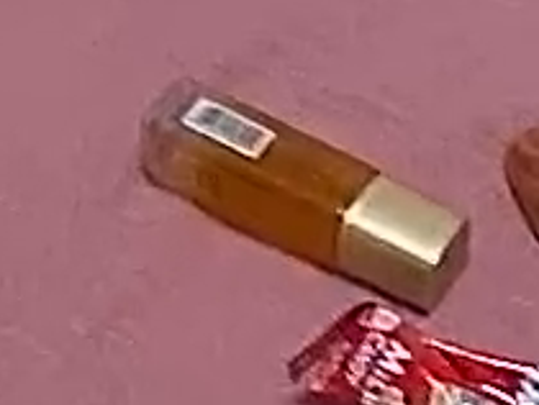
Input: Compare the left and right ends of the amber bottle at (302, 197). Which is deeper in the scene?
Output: left
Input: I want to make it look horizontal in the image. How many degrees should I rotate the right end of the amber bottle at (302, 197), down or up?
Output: turn it up by 27 deg
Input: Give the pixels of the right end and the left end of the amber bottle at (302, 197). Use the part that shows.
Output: (456, 276) and (149, 118)
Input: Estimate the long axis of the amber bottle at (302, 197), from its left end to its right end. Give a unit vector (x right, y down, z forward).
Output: x=0.82, y=0.42, z=-0.38
